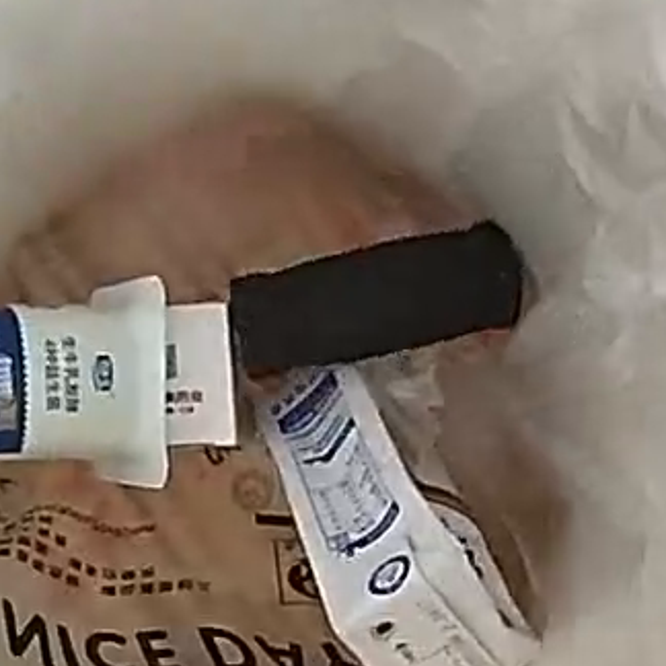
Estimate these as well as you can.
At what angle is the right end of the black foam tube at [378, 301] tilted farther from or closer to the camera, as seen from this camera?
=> Closer to the camera by 1°
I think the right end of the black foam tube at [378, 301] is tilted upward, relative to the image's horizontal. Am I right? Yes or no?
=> Yes
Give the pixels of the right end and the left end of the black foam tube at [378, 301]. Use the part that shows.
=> [526, 268] and [229, 336]
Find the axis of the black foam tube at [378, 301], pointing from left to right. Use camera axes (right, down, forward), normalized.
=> x=0.97, y=-0.23, z=-0.05
